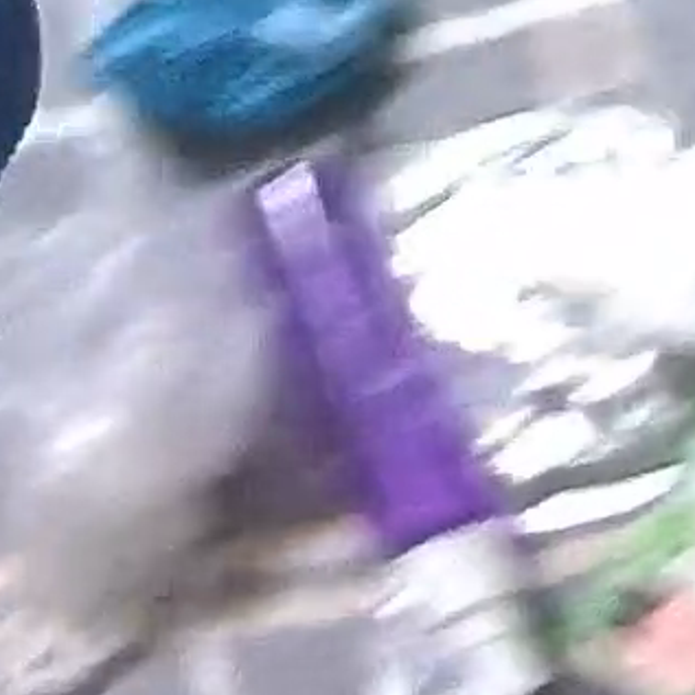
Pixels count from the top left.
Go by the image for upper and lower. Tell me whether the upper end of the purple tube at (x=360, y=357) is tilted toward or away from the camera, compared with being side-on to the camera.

Away

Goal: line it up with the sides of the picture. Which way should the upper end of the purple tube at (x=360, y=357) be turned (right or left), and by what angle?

Turn it right by 23°

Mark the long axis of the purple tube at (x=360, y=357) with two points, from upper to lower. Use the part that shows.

(x=284, y=167) and (x=445, y=542)

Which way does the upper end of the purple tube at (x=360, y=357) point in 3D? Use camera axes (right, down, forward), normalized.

x=-0.34, y=-0.90, z=0.27

